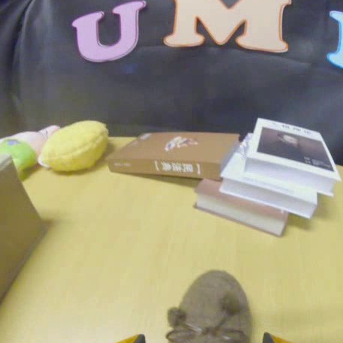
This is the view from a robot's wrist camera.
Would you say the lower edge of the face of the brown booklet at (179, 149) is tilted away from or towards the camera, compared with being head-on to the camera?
towards
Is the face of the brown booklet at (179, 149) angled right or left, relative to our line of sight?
left
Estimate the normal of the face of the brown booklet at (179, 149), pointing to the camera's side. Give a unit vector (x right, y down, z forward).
[-0.17, -0.86, -0.48]
